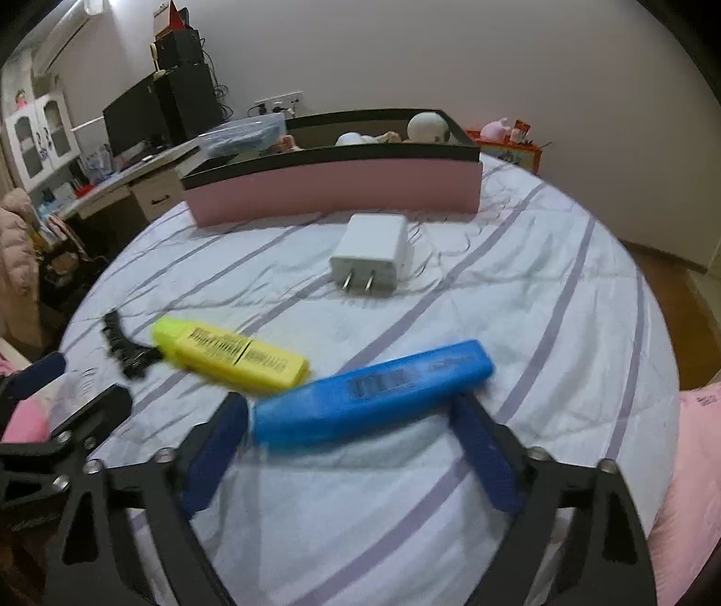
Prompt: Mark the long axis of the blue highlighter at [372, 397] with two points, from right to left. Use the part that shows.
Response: [489, 352] and [252, 432]

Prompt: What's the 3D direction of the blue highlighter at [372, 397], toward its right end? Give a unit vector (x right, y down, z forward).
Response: (0.95, -0.28, 0.17)

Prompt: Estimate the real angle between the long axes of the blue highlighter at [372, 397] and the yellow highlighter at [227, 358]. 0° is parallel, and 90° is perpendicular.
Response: 34 deg

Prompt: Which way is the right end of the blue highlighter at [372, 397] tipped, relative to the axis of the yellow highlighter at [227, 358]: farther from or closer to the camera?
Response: farther from the camera

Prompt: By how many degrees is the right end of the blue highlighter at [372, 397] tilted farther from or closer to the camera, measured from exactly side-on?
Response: farther from the camera by 8 deg

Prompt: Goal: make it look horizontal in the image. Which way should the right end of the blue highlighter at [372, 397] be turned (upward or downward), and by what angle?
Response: turn it downward by 19 deg

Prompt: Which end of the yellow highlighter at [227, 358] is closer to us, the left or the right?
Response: the right end

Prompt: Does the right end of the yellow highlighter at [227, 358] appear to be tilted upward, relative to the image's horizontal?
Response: no

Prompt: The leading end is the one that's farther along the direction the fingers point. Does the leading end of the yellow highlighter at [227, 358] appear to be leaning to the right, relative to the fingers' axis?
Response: no

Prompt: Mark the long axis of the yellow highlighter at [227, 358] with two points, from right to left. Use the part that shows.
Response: [305, 380] and [151, 331]

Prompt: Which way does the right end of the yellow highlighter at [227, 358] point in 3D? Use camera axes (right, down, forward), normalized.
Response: (0.96, 0.16, -0.21)

